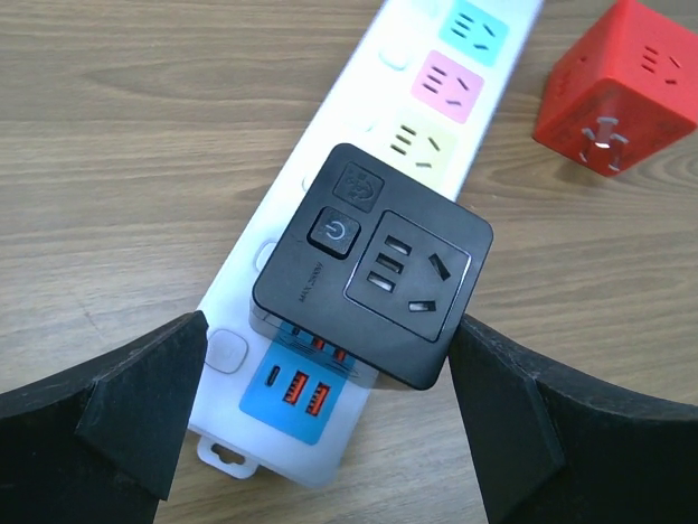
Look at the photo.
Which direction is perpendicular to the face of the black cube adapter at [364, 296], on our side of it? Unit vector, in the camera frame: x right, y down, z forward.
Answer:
x=0.17, y=-0.26, z=-0.95
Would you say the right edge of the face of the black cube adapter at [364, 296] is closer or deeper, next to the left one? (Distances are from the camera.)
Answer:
deeper
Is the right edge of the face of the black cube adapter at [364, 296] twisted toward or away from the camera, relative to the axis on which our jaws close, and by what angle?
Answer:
9° away
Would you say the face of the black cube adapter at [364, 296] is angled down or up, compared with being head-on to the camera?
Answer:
up
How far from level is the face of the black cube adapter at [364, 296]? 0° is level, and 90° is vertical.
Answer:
4°
